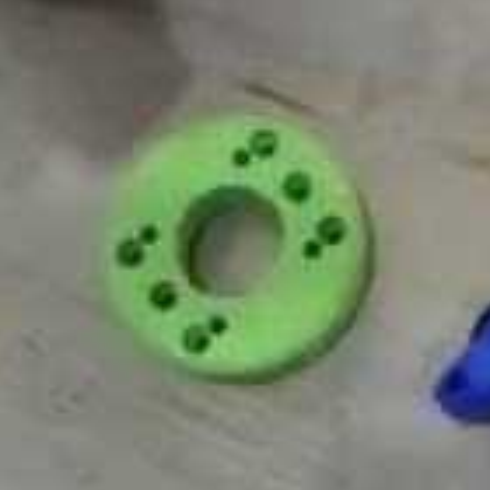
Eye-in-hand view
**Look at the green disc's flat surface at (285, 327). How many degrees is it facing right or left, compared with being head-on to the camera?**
Left by 10 degrees

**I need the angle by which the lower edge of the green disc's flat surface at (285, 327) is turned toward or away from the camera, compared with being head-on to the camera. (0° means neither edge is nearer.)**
Toward the camera by 14 degrees

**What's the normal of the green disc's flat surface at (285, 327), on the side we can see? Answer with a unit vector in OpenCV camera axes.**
(-0.20, -0.29, -0.94)

